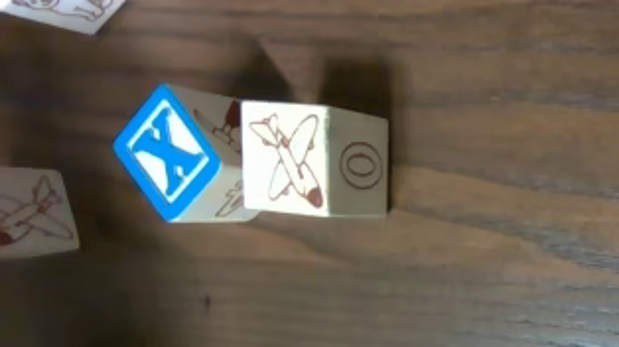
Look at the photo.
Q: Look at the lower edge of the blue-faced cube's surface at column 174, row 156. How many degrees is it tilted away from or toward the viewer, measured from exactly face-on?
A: 3° toward
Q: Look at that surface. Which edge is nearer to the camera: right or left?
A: Right
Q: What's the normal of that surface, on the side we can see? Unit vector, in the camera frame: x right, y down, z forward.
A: (-0.65, -0.04, -0.76)
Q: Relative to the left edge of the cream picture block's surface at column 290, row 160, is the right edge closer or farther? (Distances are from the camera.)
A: Closer
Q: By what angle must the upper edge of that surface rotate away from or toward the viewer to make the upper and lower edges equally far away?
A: Turn it 3° toward the viewer
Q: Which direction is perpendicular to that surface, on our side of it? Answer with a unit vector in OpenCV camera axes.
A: (-0.64, -0.03, -0.76)
